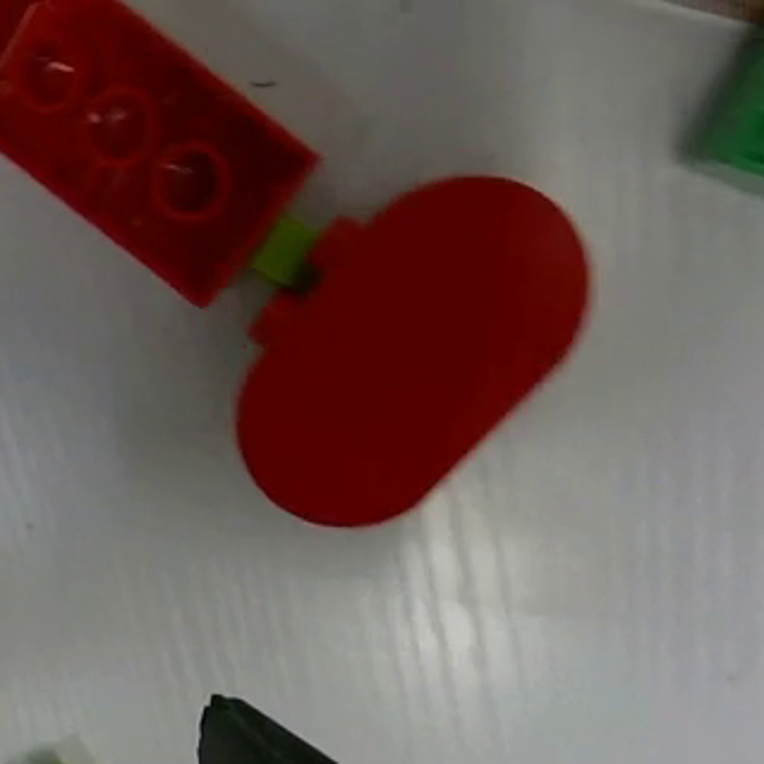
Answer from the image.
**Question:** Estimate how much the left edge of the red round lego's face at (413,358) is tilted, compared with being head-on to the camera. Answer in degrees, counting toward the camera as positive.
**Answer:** 4

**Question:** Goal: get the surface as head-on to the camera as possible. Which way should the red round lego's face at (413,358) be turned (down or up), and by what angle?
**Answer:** Turn it up by 7 degrees

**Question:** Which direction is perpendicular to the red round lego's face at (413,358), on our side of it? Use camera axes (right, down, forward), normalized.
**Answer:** x=0.04, y=0.15, z=-0.99

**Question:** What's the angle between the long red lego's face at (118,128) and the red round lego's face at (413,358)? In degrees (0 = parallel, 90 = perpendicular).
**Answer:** 2 degrees

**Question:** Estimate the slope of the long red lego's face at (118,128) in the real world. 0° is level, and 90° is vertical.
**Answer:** 2 degrees

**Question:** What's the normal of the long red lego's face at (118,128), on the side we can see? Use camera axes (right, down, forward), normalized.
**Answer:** x=0.08, y=0.16, z=-0.98

